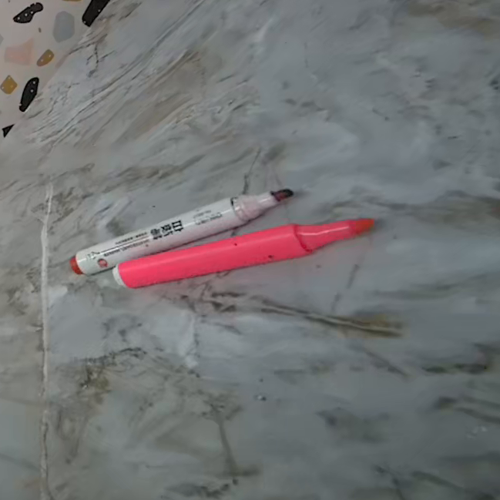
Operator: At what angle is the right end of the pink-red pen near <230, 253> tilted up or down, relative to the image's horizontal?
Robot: 13 deg up
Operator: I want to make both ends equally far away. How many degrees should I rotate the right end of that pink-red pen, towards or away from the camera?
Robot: turn it 21 deg away from the camera
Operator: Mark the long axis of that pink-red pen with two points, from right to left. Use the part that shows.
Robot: <373, 221> and <116, 279>
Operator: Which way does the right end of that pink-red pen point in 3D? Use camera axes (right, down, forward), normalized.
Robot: (0.90, -0.30, -0.33)
